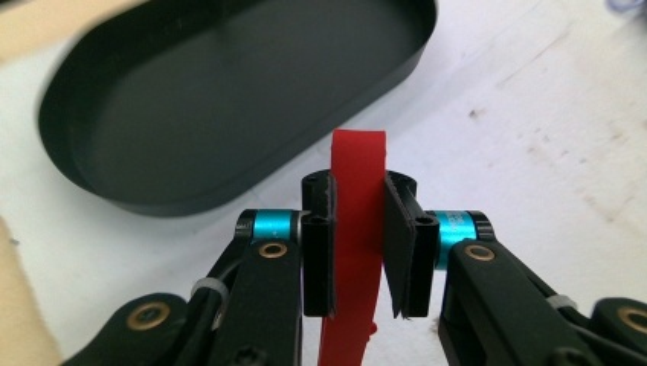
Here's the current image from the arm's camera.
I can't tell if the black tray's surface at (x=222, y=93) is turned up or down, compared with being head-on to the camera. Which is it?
Up

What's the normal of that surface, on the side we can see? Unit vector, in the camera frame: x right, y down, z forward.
[0.09, -0.35, -0.93]

